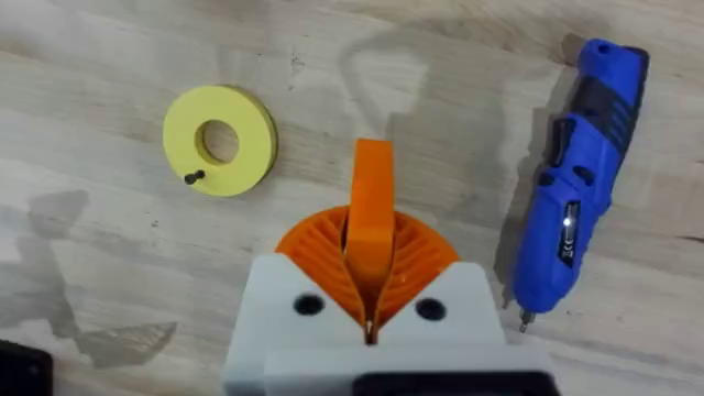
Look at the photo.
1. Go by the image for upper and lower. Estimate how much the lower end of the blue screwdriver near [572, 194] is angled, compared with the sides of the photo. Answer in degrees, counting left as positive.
20
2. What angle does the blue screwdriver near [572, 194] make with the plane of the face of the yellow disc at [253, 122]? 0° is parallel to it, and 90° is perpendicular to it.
4°
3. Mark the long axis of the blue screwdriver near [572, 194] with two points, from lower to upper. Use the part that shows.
[522, 331] and [627, 42]
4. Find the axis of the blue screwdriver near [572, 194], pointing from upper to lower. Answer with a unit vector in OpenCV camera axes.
[-0.22, 0.94, 0.25]
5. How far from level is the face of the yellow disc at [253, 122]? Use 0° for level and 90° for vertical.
0°
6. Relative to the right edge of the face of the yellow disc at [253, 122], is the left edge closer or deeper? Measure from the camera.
deeper
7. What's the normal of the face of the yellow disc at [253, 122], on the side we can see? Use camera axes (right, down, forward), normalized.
[-0.09, 0.30, -0.95]
